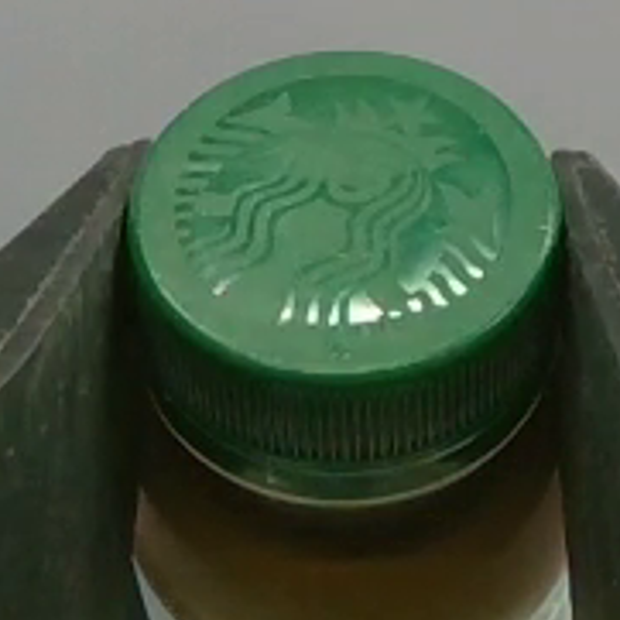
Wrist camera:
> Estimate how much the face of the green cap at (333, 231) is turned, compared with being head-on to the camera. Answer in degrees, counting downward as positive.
-37
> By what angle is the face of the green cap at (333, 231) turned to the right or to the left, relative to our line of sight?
To the left by 4 degrees
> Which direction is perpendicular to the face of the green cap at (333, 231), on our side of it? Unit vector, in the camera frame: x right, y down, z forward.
(-0.06, -0.56, -0.83)
